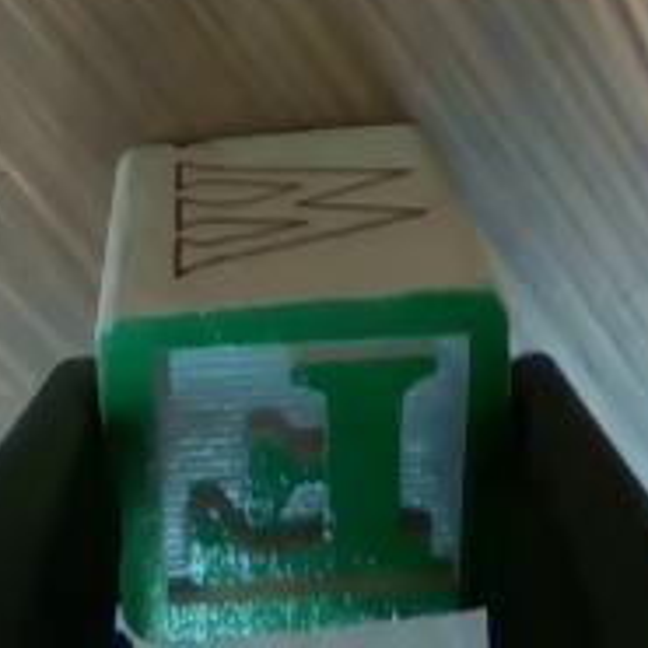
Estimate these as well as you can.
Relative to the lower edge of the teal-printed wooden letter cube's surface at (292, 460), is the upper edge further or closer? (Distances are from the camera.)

Closer

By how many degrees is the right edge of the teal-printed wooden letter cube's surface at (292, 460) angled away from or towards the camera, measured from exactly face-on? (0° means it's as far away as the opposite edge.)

5 degrees away from the camera

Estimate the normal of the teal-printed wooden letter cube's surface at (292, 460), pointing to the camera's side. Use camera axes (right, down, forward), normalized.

(0.10, 0.46, -0.88)

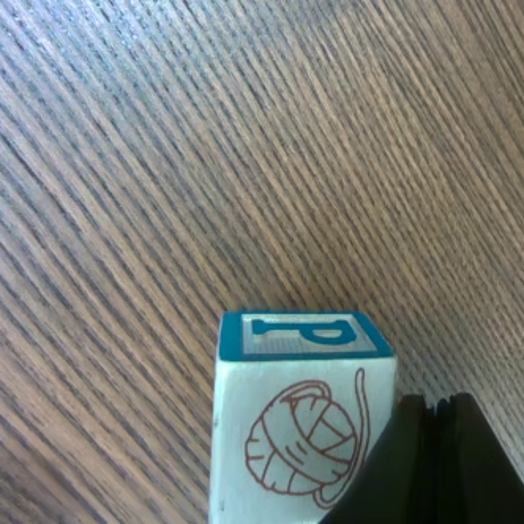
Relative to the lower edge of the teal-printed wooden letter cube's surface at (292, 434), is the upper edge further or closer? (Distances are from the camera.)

Closer

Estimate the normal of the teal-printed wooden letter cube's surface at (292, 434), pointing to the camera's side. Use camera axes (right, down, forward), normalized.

(0.01, 0.14, -0.99)

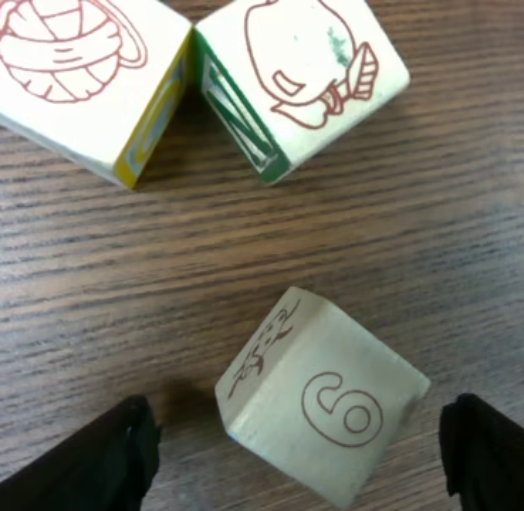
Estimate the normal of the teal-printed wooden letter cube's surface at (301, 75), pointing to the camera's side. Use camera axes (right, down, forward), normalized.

(0.15, 0.03, -0.99)

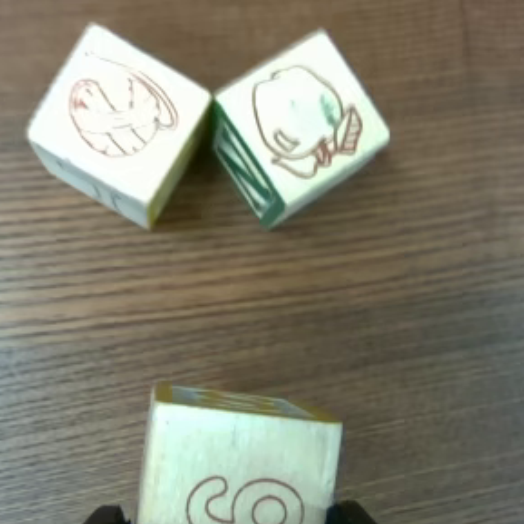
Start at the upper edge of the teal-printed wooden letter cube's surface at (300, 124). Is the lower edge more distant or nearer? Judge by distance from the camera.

Nearer

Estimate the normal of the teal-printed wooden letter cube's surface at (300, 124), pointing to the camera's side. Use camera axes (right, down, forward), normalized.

(0.16, -0.11, -0.98)

